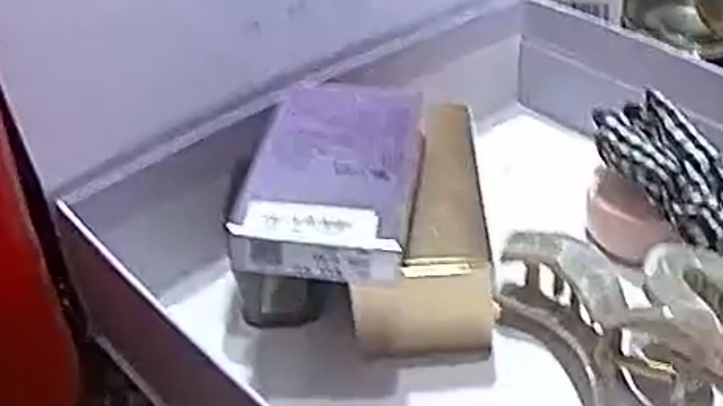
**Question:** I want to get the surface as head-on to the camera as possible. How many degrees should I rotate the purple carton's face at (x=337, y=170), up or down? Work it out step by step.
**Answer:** Normal (right, down, forward): x=0.04, y=-0.81, z=-0.58
Result: Turn it down by 56 degrees.

